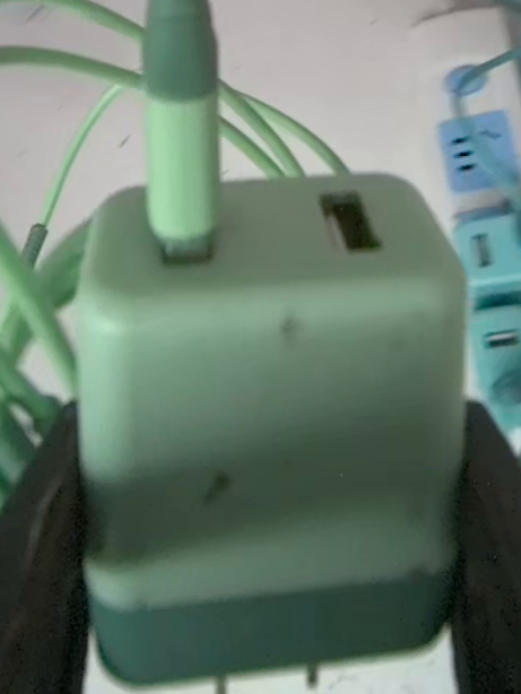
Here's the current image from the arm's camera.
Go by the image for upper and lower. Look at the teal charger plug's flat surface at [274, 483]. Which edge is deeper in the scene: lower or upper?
The lower edge

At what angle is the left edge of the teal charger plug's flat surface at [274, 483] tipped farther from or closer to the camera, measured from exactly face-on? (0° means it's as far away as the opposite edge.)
Closer to the camera by 6 degrees

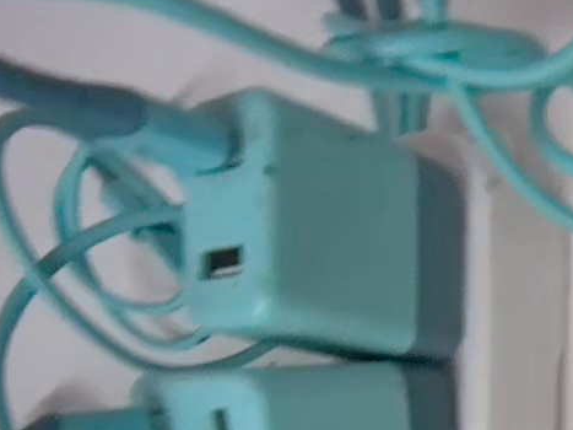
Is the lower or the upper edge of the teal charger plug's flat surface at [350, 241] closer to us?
The lower edge

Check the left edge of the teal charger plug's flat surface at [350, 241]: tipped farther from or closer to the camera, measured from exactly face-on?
Closer to the camera

